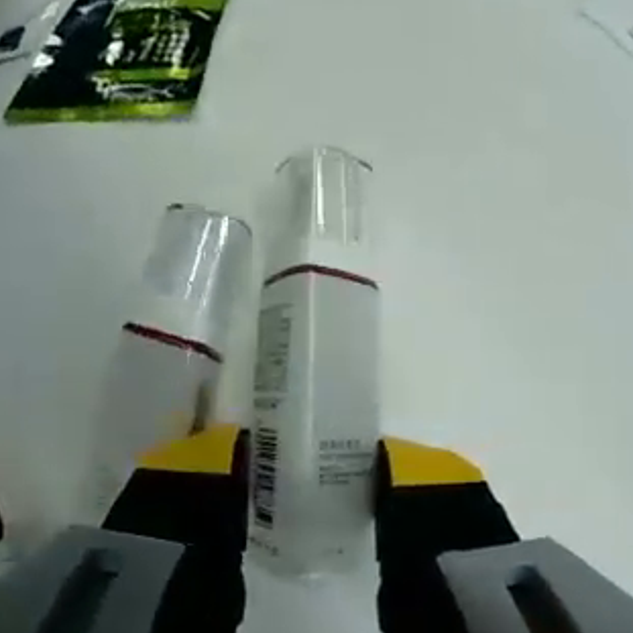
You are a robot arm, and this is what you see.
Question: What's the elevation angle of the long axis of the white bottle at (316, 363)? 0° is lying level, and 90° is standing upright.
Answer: 2°

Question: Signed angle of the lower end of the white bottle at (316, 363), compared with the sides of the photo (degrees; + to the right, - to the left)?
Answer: -1

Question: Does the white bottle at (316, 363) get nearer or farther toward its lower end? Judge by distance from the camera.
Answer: nearer

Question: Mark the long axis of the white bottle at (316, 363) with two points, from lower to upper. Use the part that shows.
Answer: (310, 573) and (320, 149)

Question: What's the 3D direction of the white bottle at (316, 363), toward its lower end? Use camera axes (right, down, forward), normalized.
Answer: [-0.02, 0.97, -0.26]

